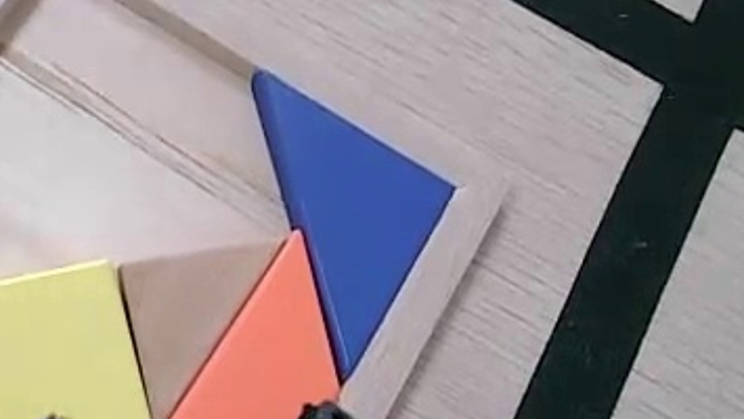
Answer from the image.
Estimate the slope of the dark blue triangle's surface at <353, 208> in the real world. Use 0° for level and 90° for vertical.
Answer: 1 degree
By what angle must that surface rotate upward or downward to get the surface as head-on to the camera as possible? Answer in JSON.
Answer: {"turn": "down", "degrees": 20}
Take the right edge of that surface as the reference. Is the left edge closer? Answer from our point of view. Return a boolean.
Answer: True
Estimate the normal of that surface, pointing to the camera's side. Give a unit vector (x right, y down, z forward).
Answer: (0.32, -0.32, -0.89)
